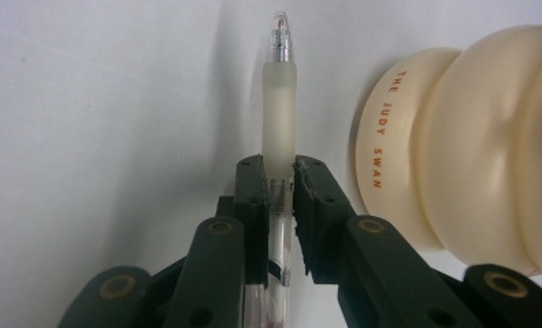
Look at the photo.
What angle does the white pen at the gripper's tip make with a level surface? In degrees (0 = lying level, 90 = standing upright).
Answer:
3°
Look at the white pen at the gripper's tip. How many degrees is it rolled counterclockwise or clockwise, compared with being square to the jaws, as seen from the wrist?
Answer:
Counterclockwise by 1°
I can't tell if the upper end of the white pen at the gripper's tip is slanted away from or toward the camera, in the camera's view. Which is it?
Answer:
Toward the camera
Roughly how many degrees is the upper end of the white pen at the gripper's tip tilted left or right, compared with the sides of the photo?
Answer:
0°
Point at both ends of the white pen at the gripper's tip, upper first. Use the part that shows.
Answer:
[280, 12] and [279, 327]
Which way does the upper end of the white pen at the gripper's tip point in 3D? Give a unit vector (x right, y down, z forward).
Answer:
[0.00, -0.99, -0.13]
